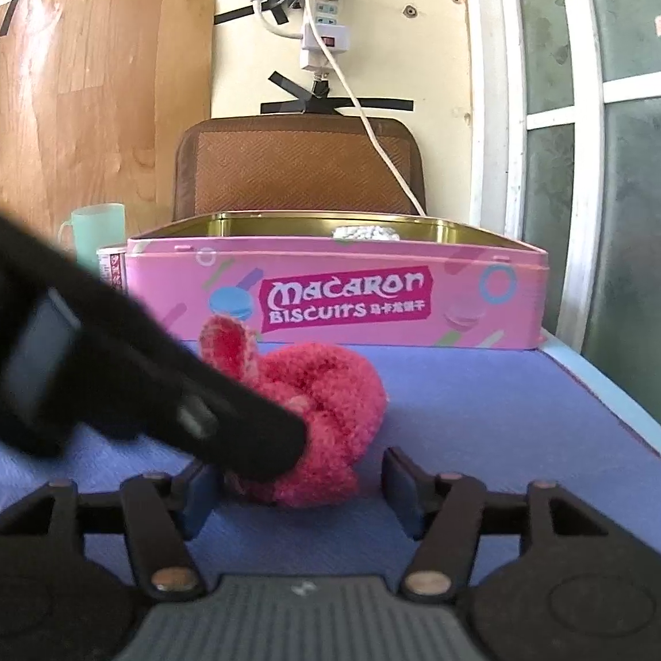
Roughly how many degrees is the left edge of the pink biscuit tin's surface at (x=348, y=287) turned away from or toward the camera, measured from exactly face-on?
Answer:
toward by 4 degrees
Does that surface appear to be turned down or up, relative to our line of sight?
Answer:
down
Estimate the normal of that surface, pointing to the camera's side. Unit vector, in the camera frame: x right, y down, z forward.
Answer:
[0.02, 0.35, -0.93]
